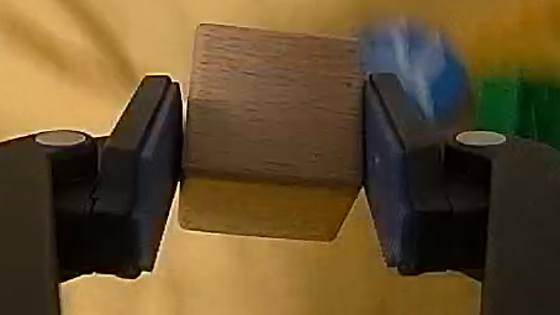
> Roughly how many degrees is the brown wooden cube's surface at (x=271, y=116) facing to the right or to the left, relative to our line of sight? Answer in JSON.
{"direction": "right", "degrees": 6}
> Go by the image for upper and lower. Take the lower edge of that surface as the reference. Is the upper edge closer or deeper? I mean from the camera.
Deeper.
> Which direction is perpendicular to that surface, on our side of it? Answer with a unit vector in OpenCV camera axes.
x=0.10, y=-0.41, z=-0.91
